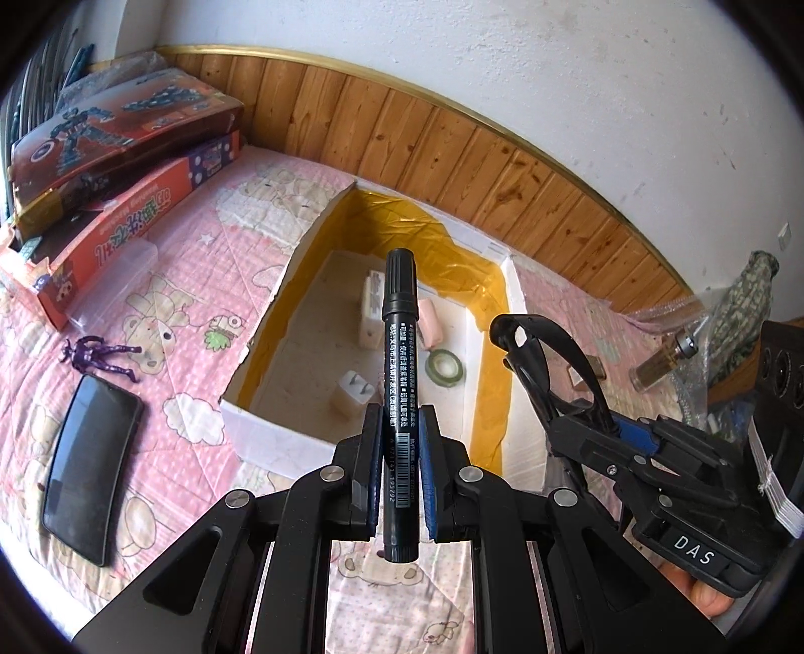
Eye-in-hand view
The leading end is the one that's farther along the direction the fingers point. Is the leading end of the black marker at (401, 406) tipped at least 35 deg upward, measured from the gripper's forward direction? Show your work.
Ends: upper (401, 248); lower (400, 563)
Axis, lower to upper (right, down, forward): (0.00, -0.92, 0.39)
Fingers: (-0.03, -0.25, 0.97)
Result: Yes.

